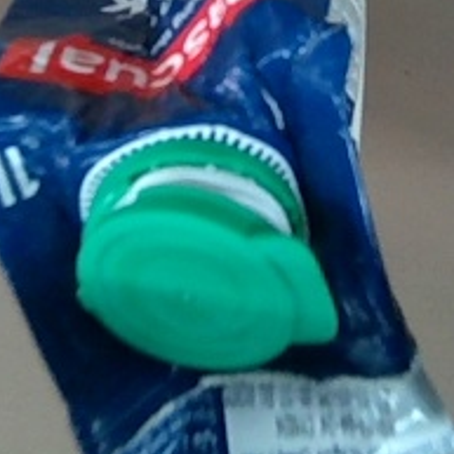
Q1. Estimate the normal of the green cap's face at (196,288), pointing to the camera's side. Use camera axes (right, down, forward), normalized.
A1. (-0.08, 0.61, -0.79)

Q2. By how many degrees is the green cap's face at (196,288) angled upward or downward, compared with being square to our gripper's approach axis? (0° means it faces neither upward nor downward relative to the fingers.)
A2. Down by 13°

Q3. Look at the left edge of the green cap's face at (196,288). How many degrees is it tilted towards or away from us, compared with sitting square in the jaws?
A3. Away by 1°

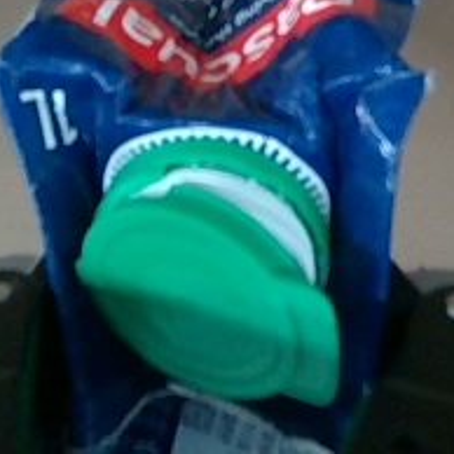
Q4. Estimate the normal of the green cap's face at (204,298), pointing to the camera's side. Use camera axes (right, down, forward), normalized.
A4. (-0.31, 0.54, -0.78)

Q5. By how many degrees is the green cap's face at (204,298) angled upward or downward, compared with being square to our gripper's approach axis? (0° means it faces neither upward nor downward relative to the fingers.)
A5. Down by 8°

